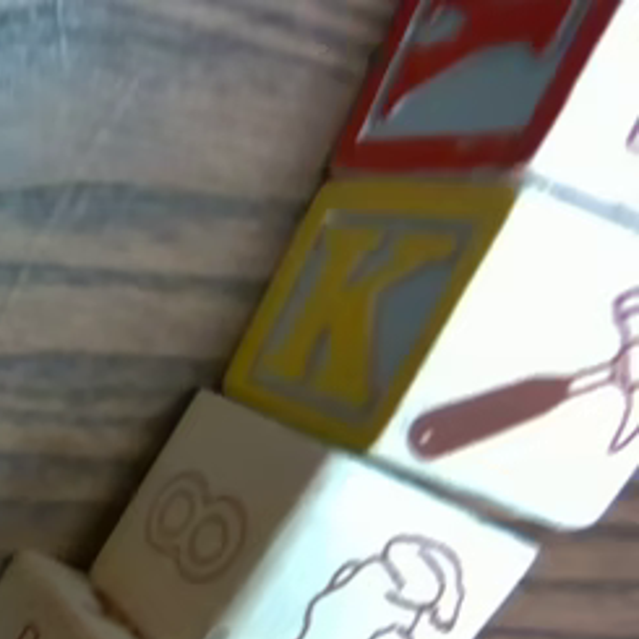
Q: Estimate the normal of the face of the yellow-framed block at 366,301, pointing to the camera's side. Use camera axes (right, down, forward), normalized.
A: [-0.72, -0.35, -0.60]
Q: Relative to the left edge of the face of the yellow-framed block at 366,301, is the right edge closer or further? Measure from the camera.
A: closer
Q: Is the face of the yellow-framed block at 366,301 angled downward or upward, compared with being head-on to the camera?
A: up
